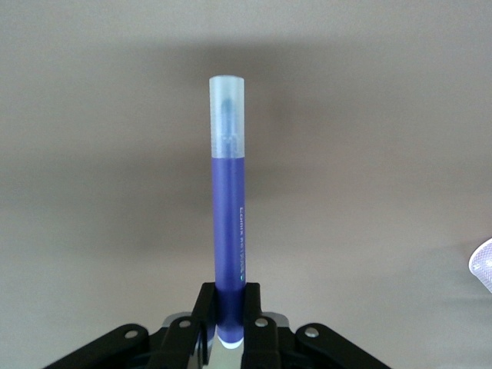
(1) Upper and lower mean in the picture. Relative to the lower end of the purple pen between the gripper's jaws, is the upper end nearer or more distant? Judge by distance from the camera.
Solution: Nearer
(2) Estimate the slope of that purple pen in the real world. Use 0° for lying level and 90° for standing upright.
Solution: 24 degrees
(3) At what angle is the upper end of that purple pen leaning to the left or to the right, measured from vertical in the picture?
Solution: To the left by 1 degree
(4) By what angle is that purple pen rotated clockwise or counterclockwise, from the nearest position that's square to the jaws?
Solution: 0 degrees
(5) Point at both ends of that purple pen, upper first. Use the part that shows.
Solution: (226, 75) and (232, 348)
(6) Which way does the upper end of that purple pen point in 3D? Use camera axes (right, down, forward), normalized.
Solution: x=-0.01, y=-0.99, z=-0.11
